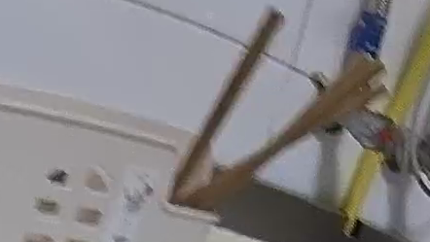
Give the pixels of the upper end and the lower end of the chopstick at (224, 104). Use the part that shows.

(277, 10) and (168, 200)

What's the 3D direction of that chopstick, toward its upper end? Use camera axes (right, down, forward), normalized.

x=0.44, y=-0.73, z=-0.53

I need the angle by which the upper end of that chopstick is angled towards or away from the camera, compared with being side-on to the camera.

Towards by 31 deg.

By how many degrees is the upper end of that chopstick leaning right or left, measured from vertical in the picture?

Right by 30 deg.

